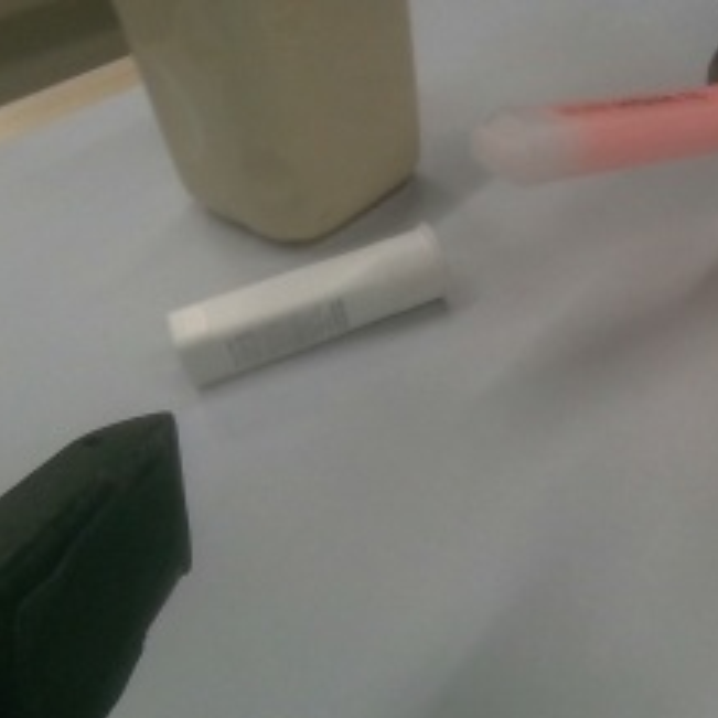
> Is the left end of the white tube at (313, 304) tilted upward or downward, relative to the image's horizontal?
down
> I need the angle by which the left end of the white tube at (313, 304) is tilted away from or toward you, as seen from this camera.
4° toward
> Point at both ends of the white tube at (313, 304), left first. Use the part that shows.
(178, 352) and (442, 259)
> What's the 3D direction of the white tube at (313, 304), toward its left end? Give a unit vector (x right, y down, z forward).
(-0.93, 0.35, -0.09)
